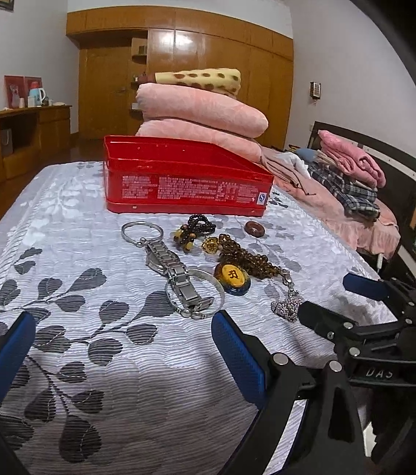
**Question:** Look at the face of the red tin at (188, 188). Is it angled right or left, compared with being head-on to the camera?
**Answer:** Right

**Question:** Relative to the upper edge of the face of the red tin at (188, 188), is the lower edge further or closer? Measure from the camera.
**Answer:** Further

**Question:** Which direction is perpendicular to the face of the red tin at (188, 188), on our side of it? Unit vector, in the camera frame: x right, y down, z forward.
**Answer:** [0.40, 0.54, -0.74]

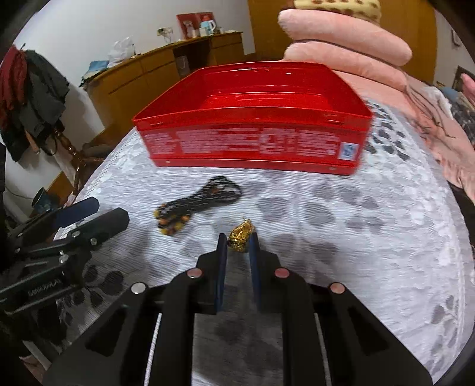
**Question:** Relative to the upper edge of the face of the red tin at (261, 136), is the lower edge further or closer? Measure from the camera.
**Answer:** Further

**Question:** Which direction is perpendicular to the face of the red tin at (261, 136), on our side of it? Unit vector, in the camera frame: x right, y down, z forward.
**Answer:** [-0.20, 0.76, -0.62]

